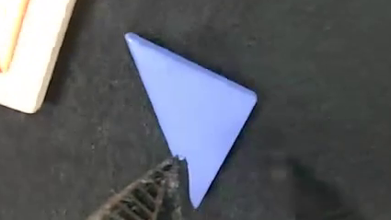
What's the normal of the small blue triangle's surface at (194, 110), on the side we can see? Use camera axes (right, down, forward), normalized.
[-0.02, 0.29, -0.96]
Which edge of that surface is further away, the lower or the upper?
Lower
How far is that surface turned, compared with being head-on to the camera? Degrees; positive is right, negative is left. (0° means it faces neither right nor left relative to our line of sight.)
-2
